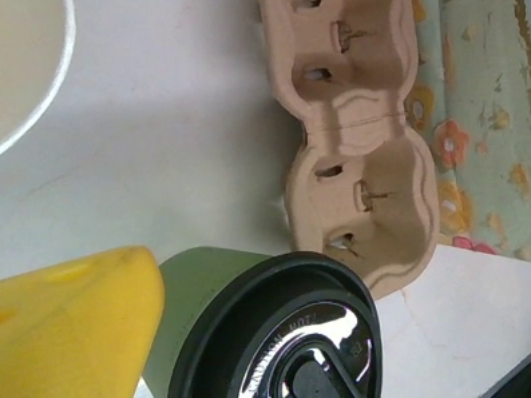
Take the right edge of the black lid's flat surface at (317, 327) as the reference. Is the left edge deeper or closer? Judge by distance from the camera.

Closer

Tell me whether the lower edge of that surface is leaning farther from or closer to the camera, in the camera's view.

Farther from the camera

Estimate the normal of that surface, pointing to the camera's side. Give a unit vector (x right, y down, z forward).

x=0.50, y=0.08, z=-0.86

